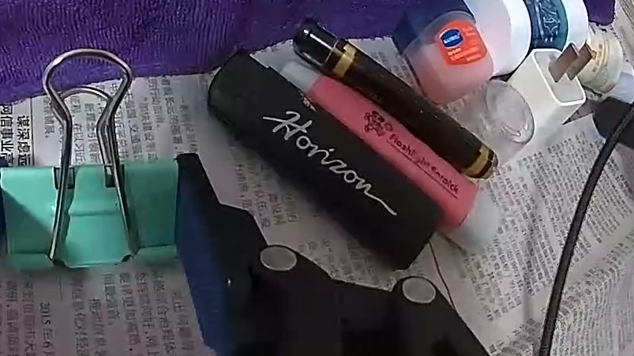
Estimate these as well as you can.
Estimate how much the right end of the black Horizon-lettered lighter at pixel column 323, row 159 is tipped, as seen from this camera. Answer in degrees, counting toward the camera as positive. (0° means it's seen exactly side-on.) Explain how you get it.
Ends: right column 423, row 248; left column 217, row 71
Axis, left to right (right, down, forward): x=0.76, y=0.65, z=0.06
Result: -3
